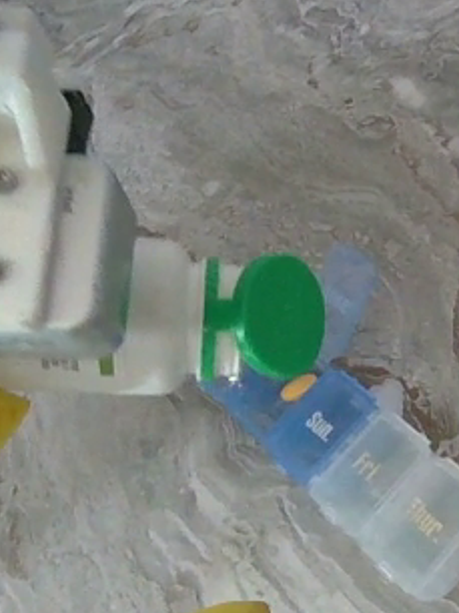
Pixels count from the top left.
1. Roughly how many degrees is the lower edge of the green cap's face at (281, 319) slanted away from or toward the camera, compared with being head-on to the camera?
4° toward
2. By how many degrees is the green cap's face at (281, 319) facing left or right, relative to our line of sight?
38° right
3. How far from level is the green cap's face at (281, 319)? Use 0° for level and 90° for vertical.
74°
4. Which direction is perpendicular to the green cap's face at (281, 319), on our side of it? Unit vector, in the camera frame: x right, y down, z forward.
(0.57, -0.06, -0.82)
